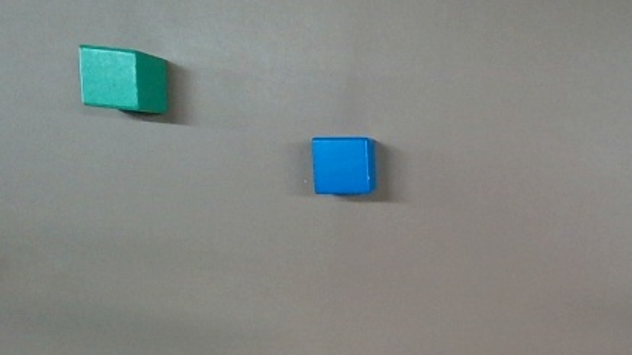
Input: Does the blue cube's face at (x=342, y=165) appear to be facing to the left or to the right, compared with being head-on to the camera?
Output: To the left.
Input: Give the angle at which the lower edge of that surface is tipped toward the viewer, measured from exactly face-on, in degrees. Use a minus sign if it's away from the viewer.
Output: -3
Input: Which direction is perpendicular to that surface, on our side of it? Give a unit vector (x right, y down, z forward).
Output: x=-0.25, y=0.08, z=-0.96
